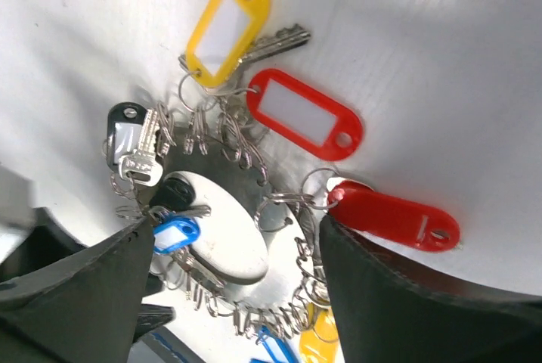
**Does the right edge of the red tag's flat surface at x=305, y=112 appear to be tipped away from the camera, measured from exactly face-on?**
No.

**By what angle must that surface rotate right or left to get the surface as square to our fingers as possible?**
Turn it right by 34°.

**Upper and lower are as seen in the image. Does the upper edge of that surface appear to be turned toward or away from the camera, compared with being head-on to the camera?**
Toward.

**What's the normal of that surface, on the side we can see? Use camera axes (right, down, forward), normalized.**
x=-0.48, y=0.49, z=-0.73

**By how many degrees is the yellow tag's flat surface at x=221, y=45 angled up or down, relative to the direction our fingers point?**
Up by 14°.

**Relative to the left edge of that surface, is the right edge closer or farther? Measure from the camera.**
Closer.

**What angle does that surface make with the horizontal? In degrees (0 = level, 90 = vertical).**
2°.

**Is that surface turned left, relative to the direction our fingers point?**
Yes.

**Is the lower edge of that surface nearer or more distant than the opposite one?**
More distant.

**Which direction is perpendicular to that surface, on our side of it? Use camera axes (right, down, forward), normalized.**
x=-0.49, y=0.48, z=-0.72

